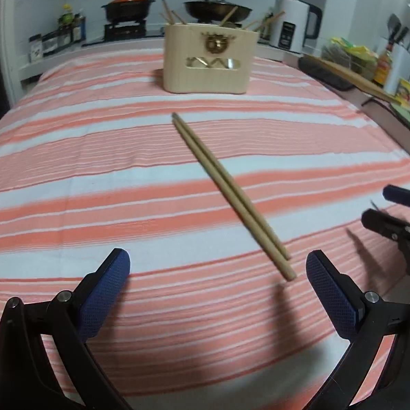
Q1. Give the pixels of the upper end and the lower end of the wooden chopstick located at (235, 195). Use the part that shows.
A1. (172, 114) and (295, 278)

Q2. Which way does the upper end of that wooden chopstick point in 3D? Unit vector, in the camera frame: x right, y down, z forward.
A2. x=-0.44, y=-0.71, z=0.54

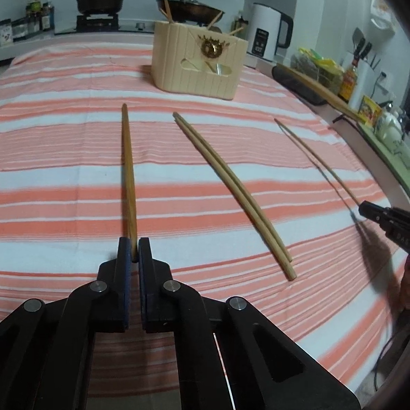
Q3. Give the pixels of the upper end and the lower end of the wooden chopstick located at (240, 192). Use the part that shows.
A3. (173, 113) and (295, 278)

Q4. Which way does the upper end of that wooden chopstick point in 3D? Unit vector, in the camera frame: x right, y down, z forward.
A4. x=-0.49, y=-0.76, z=0.43

